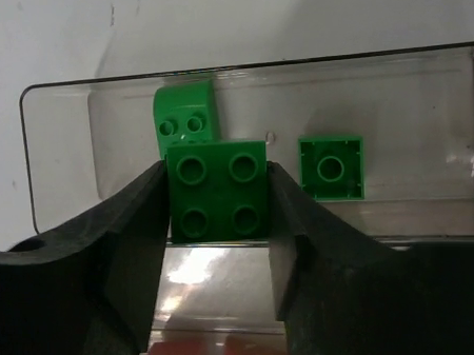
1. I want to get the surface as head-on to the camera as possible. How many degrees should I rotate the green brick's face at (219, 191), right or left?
Turn it 6° right.
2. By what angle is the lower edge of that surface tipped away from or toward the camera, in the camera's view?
2° away.
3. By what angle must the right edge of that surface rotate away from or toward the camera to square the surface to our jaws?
Turn it 4° away from the camera.
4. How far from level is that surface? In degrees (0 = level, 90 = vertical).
15°.
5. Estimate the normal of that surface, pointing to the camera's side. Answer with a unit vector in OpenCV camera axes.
(-0.06, 0.00, -1.00)
